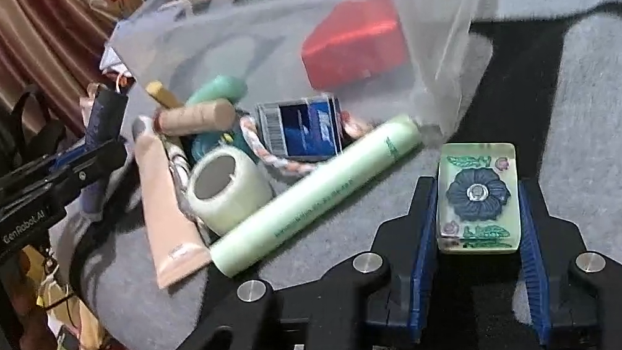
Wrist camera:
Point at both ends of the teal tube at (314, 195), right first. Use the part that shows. (415, 123) and (216, 266)
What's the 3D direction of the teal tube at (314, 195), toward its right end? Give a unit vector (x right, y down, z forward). x=0.82, y=-0.57, z=-0.07
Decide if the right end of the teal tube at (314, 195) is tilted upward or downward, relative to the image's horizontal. Up
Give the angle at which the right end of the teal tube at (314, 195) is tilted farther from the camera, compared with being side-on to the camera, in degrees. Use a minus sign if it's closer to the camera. -6
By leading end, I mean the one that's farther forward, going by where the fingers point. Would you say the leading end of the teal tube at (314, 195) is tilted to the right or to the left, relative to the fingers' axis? Right
